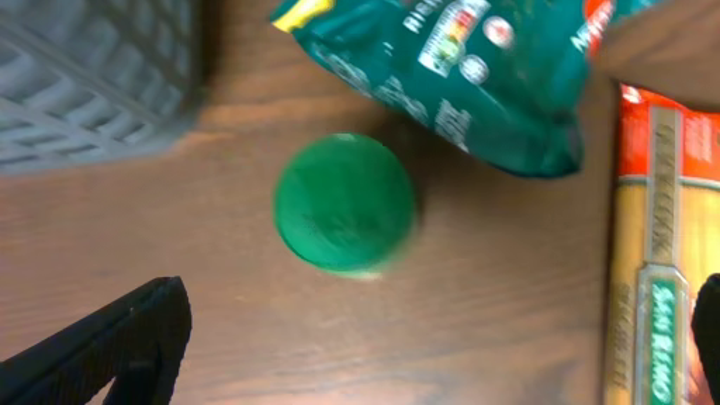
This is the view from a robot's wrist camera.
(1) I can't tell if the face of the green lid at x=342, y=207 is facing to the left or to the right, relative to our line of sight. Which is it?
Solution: To the left.
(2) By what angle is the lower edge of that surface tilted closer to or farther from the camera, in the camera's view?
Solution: 12 degrees closer to the camera.
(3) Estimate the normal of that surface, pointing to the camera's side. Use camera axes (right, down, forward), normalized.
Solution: x=-0.17, y=-0.20, z=-0.96
